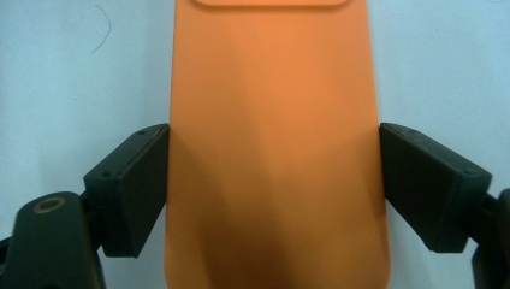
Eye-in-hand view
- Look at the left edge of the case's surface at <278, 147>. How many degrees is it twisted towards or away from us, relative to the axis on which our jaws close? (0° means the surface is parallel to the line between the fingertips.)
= 0 degrees.
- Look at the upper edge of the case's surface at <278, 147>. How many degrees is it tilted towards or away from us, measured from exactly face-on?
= 8 degrees away from us.
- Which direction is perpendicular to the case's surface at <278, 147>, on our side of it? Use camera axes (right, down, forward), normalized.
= (0.01, -0.14, -0.99)
